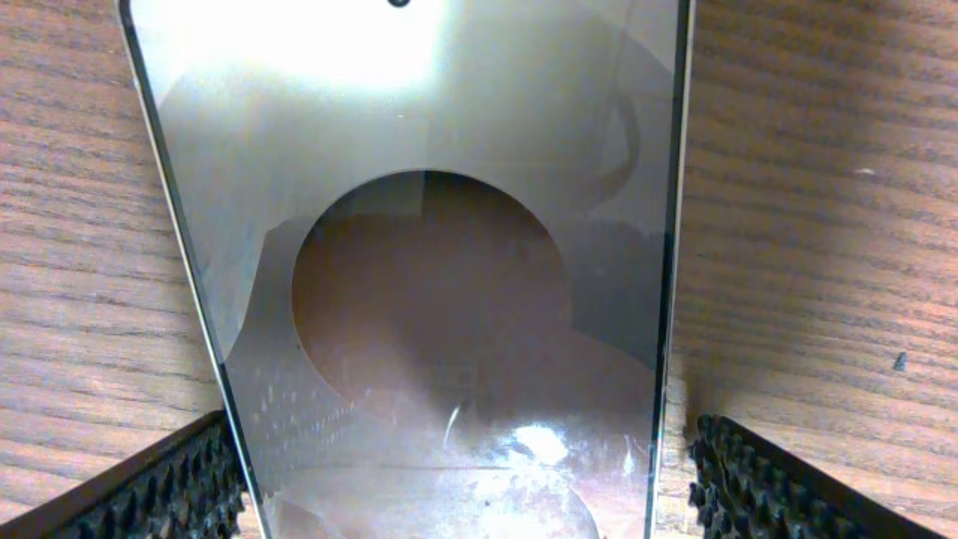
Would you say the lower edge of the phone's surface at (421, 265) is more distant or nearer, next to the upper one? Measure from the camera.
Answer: More distant.
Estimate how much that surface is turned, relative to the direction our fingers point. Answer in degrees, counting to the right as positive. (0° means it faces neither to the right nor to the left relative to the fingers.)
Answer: 0
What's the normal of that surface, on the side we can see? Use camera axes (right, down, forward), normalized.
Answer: x=-0.01, y=0.34, z=-0.94
